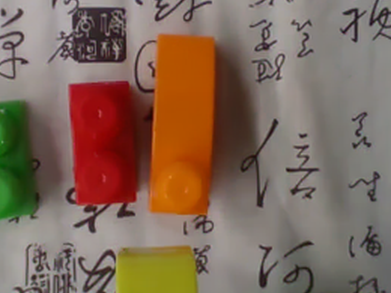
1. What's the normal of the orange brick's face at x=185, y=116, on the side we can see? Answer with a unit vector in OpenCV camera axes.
(0.16, -0.20, -0.97)
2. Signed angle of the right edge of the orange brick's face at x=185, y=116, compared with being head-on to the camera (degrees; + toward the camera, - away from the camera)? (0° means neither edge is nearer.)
-9
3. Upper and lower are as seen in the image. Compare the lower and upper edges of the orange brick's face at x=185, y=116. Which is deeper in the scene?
the upper edge
